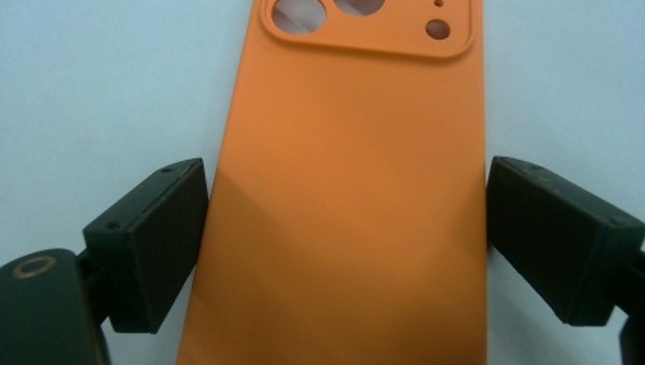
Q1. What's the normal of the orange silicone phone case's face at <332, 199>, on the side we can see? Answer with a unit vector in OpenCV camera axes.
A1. [0.02, -0.25, -0.97]

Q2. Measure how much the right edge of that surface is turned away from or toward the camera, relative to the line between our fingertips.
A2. 1 degree away from the camera.

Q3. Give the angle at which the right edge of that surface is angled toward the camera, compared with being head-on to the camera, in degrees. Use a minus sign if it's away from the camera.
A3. -3

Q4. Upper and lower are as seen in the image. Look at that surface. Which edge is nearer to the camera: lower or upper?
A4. The lower edge.

